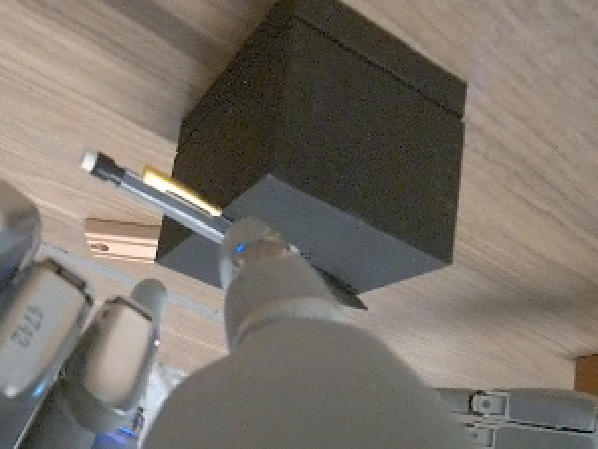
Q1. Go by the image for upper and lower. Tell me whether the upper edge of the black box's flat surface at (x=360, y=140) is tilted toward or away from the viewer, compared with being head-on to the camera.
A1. Away.

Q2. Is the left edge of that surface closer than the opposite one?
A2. Yep.

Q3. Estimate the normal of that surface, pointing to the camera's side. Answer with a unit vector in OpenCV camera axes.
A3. (0.64, -0.34, -0.69)

